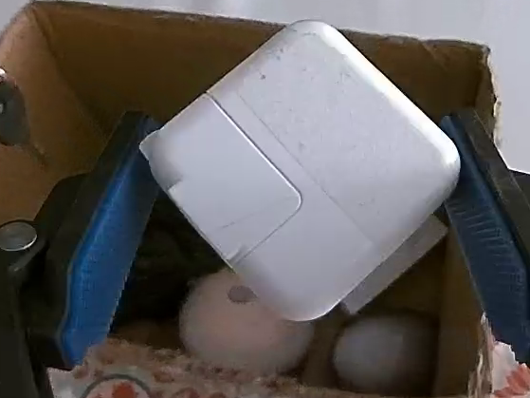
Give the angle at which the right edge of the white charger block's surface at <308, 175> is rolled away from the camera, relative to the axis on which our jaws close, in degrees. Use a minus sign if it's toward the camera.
1
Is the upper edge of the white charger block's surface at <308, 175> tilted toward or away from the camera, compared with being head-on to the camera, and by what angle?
8 degrees away from the camera
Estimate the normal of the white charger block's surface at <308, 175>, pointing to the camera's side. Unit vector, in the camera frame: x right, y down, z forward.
x=-0.03, y=-0.09, z=-1.00
